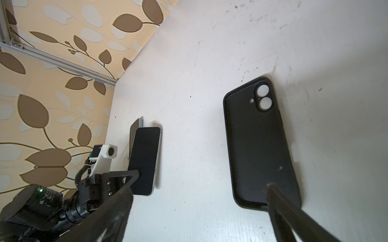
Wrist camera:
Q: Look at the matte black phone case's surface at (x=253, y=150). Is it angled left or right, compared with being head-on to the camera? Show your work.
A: Normal (right, down, forward): [-0.73, -0.20, -0.66]
Result: Left.
